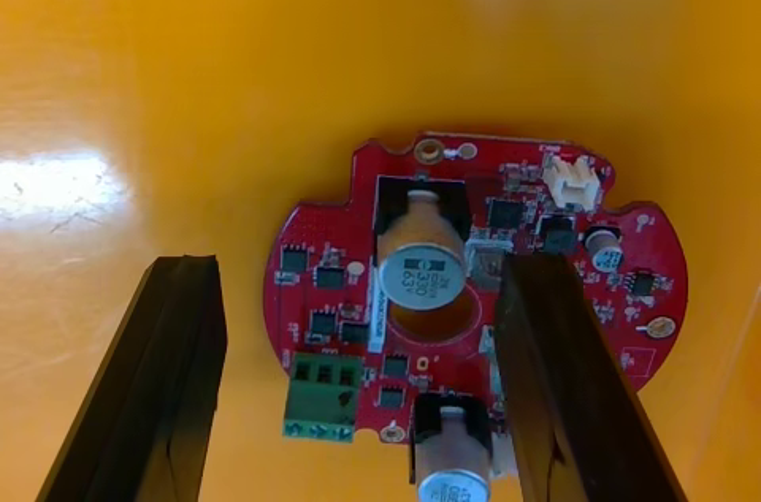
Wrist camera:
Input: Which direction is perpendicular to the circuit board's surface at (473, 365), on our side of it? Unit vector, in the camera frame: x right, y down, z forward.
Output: x=0.00, y=0.69, z=-0.73
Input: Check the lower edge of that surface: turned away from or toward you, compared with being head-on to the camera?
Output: Away
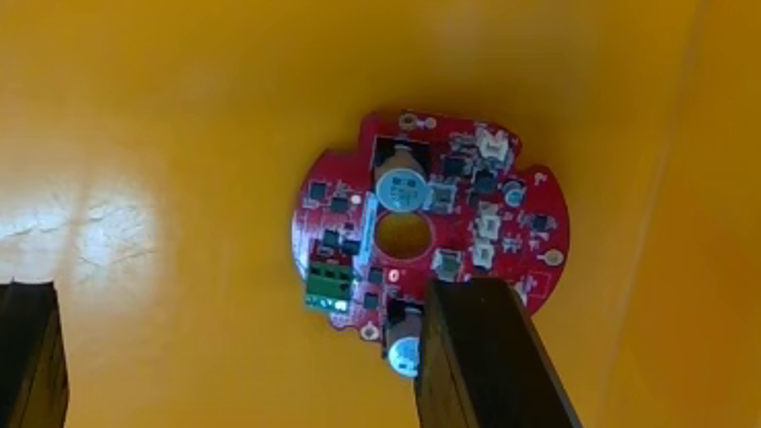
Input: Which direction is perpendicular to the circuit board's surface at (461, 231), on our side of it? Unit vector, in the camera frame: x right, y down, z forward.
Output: x=0.16, y=0.53, z=-0.83
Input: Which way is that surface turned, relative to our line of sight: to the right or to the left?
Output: Right
